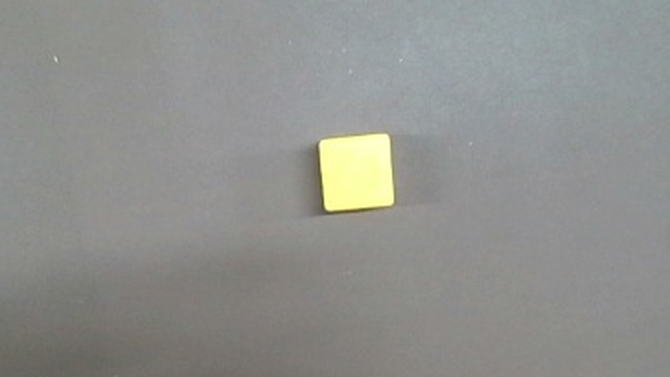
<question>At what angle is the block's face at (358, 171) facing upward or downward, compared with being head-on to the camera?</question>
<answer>1 degree down</answer>
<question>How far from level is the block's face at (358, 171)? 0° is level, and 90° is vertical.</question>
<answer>5 degrees</answer>
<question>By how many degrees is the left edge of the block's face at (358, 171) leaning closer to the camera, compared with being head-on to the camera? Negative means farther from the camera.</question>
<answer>-3</answer>
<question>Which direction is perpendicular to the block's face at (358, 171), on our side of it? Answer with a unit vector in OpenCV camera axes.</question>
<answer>[-0.09, 0.03, -1.00]</answer>
